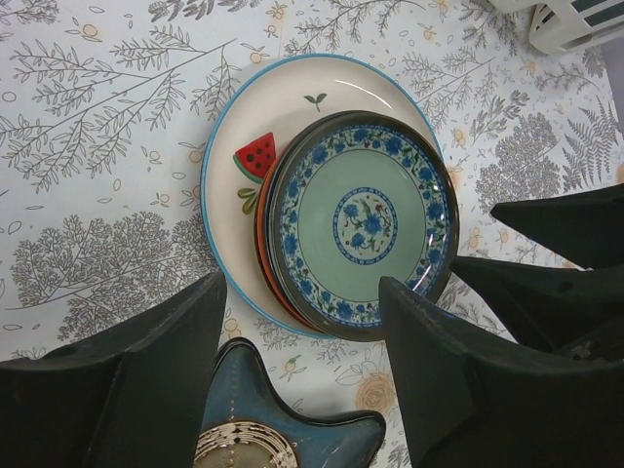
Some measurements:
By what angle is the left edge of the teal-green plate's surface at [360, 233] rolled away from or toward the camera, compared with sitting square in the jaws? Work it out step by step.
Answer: Normal (right, down, forward): x=0.45, y=0.02, z=-0.89
Line between the fingertips: x=1.00, y=0.00, z=0.02
Result: toward by 26 degrees
